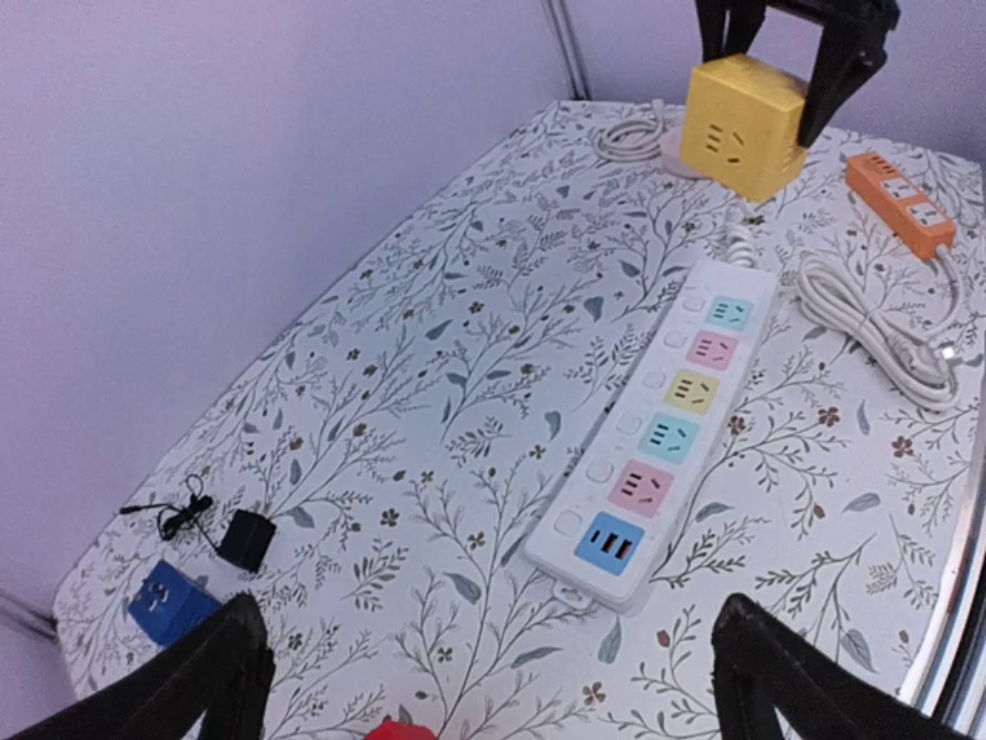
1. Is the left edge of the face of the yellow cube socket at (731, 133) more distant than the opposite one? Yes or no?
yes
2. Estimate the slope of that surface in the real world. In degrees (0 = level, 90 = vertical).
81 deg
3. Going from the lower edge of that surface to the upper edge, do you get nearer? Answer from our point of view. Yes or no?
yes
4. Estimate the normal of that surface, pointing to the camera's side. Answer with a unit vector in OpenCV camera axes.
(-0.79, 0.52, -0.33)
